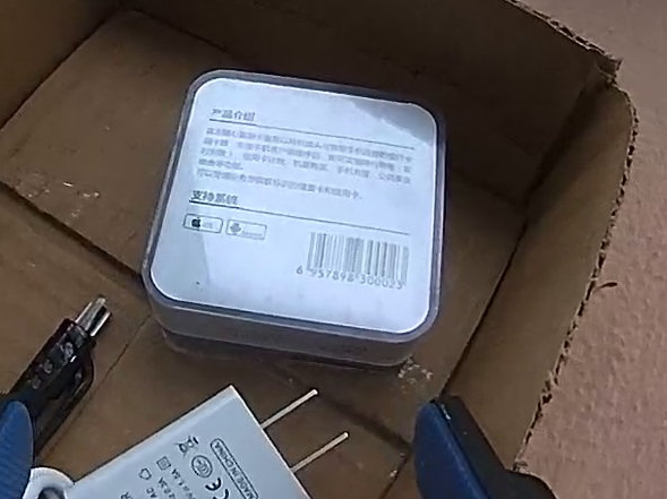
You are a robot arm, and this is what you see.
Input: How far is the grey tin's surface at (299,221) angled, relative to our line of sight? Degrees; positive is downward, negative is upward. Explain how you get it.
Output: Normal (right, down, forward): [0.10, -0.42, -0.90]
Result: -27
